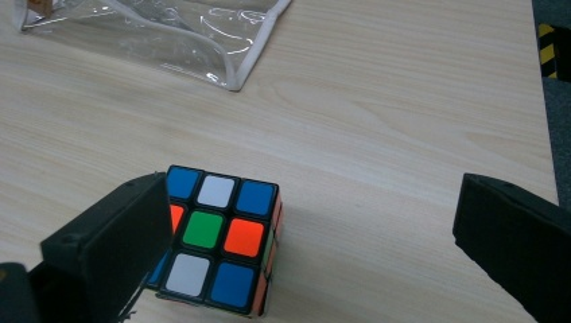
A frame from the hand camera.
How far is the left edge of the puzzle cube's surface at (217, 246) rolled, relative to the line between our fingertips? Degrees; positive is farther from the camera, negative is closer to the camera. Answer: 3
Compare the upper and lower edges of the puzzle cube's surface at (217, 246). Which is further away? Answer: Upper.
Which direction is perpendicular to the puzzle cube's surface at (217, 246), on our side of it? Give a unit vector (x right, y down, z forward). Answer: (-0.04, -0.49, -0.87)
